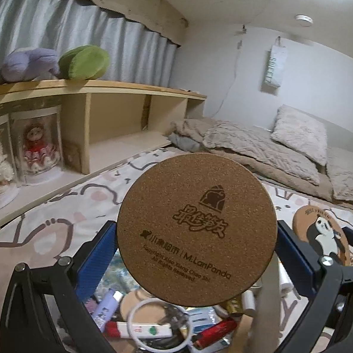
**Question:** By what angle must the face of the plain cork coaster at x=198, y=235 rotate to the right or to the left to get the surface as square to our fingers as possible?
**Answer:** Turn it 7 deg right.

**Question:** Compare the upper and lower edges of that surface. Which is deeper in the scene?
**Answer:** Upper.

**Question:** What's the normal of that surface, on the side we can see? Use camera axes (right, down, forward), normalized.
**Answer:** (-0.16, -0.45, -0.88)

